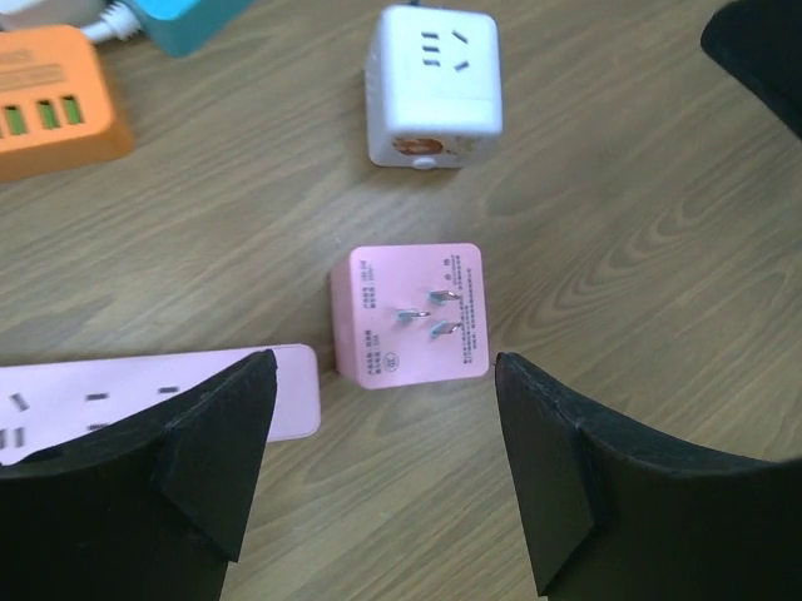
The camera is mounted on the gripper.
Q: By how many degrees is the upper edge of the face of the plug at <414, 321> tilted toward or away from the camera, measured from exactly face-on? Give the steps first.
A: Normal (right, down, forward): x=0.27, y=-0.04, z=-0.96
Result: 0 deg
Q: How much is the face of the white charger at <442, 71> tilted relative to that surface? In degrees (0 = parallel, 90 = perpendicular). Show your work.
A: Normal (right, down, forward): x=0.21, y=-0.04, z=-0.98
Other normal: x=0.27, y=-0.04, z=-0.96
Result: 4 deg
